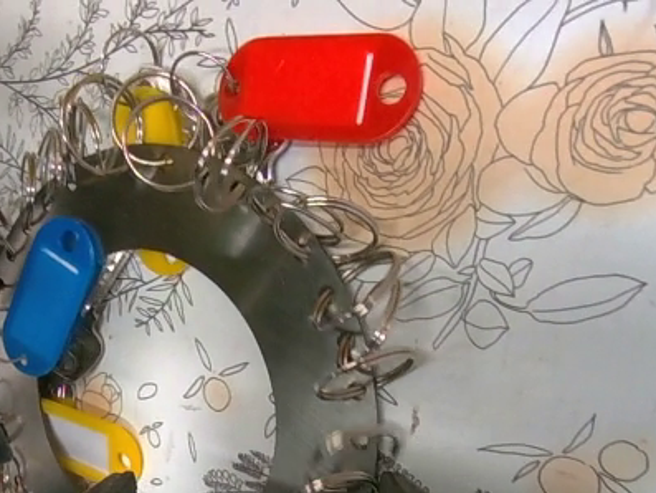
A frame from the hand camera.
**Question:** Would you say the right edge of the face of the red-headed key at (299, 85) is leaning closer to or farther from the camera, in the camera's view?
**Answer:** Closer

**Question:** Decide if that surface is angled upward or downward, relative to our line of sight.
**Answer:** Up

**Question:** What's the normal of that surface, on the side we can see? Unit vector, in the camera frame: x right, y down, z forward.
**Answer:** (-0.46, -0.08, -0.88)

